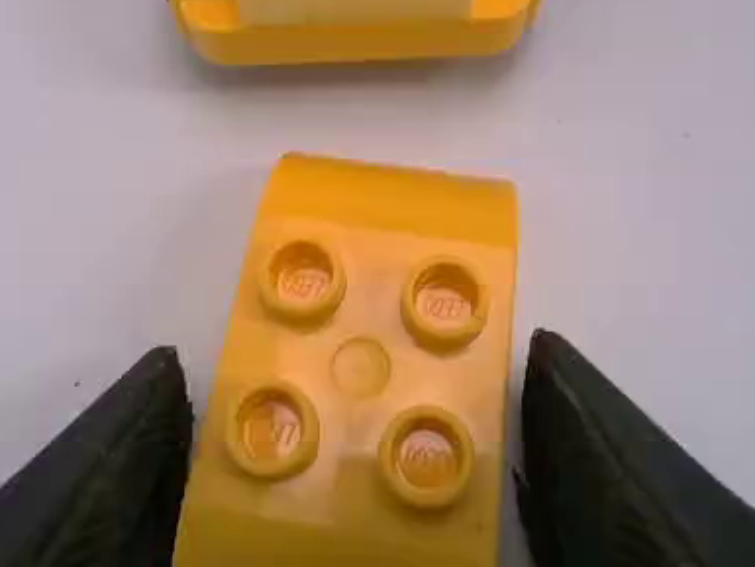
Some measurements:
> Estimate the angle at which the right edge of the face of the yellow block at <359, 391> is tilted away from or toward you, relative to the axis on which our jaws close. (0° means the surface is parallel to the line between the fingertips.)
toward me by 3 degrees
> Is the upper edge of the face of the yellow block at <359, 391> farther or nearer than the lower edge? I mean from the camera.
farther
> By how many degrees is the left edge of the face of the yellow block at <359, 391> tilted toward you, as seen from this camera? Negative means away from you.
-2
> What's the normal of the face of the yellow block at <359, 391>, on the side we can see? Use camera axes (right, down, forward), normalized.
[-0.02, -0.28, -0.96]
